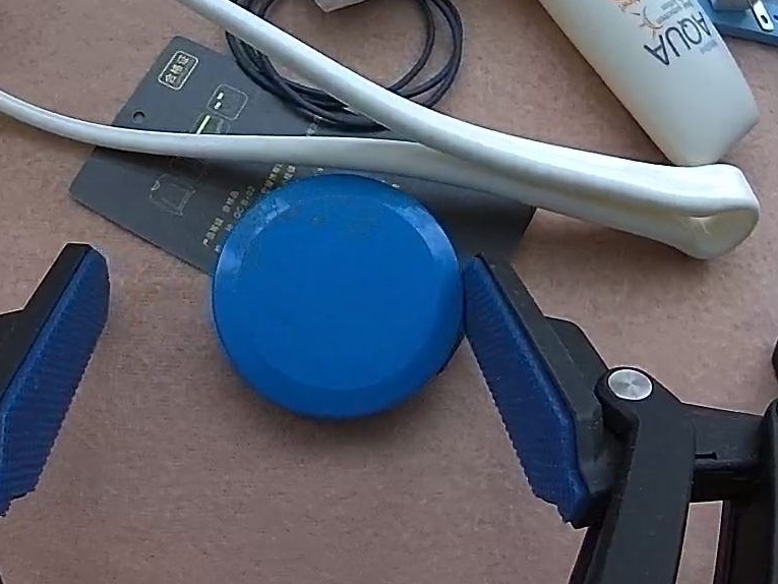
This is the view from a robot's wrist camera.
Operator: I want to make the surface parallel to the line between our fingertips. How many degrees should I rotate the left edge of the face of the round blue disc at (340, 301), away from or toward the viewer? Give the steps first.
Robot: Normal (right, down, forward): (0.16, -0.03, -0.99)
Line between the fingertips: (0.98, -0.02, 0.18)
Result: turn it 1 degree toward the viewer
